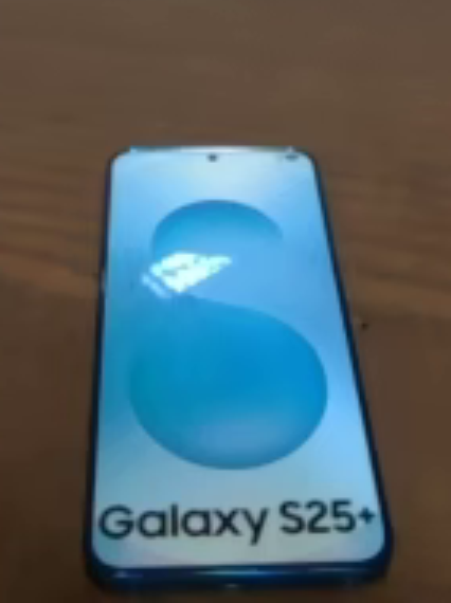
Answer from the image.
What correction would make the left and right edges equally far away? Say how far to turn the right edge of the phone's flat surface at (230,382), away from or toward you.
Turn it toward me by 4 deg.
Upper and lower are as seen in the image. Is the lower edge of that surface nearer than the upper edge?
Yes.
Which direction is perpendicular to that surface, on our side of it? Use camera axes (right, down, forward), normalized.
(0.05, -0.68, -0.73)
